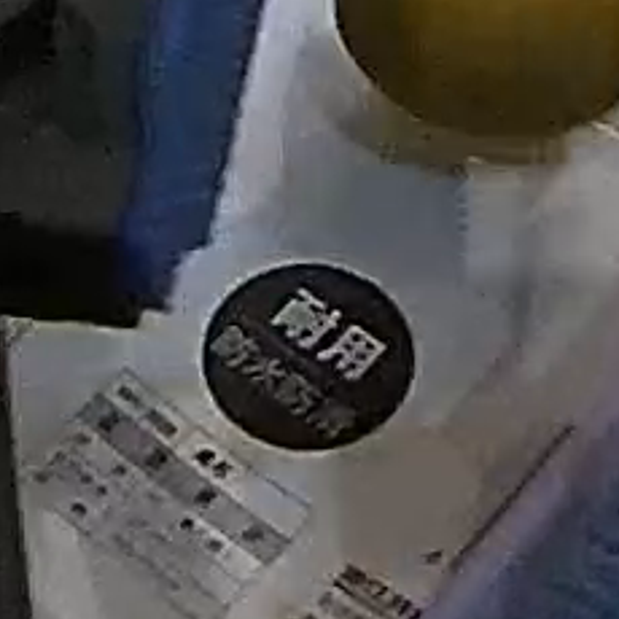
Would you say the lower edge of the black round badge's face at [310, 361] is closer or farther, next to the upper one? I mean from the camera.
Closer.
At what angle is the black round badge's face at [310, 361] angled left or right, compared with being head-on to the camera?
6 degrees left.
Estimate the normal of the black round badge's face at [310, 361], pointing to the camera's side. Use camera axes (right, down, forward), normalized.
x=-0.10, y=-0.30, z=-0.95
